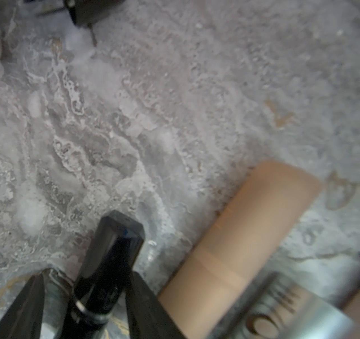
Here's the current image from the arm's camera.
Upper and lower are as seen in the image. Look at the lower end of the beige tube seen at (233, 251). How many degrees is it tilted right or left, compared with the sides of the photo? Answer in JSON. {"direction": "left", "degrees": 36}
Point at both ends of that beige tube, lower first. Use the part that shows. (177, 326) and (295, 167)
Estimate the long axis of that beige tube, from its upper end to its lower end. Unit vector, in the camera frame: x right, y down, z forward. (-0.52, 0.85, -0.13)
